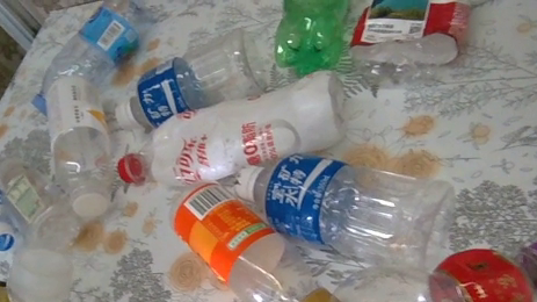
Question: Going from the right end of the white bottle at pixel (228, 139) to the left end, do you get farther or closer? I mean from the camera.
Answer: Farther.

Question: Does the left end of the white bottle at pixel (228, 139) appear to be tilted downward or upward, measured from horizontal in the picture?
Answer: Down.

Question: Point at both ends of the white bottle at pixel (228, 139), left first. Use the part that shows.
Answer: (119, 173) and (345, 103)

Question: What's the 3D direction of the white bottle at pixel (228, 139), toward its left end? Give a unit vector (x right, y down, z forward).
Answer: [-0.90, 0.23, 0.38]

